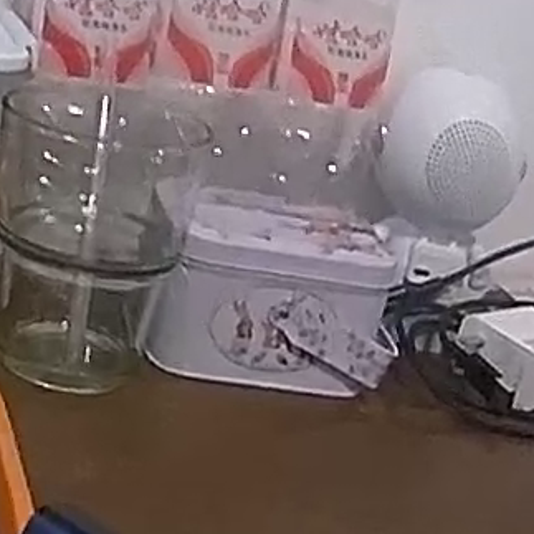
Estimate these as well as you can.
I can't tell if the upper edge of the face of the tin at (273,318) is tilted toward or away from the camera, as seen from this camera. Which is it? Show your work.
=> Normal (right, down, forward): [0.23, 0.25, -0.94]
Result: Toward the camera.
